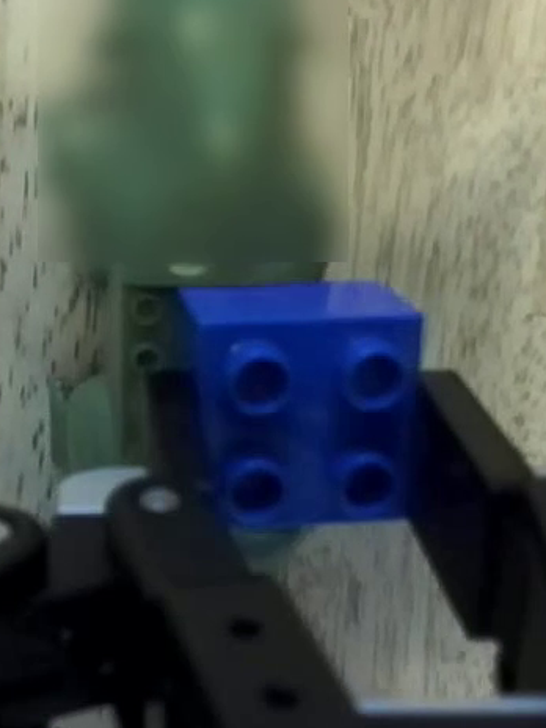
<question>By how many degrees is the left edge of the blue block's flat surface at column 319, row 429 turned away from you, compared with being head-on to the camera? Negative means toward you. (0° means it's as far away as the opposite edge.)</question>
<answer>-17</answer>
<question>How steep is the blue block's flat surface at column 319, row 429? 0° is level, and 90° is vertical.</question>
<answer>4 degrees</answer>
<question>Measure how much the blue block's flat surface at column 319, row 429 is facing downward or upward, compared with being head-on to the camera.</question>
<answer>16 degrees downward</answer>
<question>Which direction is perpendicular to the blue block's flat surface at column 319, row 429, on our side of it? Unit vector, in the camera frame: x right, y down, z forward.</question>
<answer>x=0.25, y=0.21, z=-0.95</answer>
